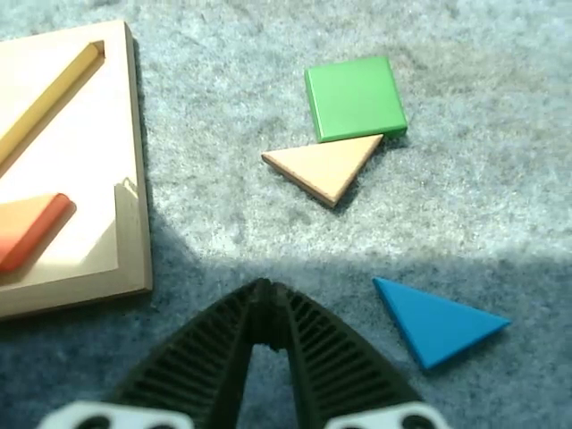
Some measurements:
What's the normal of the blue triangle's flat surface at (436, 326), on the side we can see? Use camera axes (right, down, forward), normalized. x=-0.05, y=-0.31, z=-0.95
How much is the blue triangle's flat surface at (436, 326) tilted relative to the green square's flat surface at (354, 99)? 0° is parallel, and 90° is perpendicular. 1°
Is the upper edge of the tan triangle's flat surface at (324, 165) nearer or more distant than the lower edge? more distant
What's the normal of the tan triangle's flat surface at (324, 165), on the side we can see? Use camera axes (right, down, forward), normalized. x=-0.04, y=-0.30, z=-0.95
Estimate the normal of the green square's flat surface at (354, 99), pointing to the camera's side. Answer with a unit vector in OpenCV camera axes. x=-0.06, y=-0.29, z=-0.95
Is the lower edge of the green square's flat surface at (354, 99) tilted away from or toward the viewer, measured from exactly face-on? toward
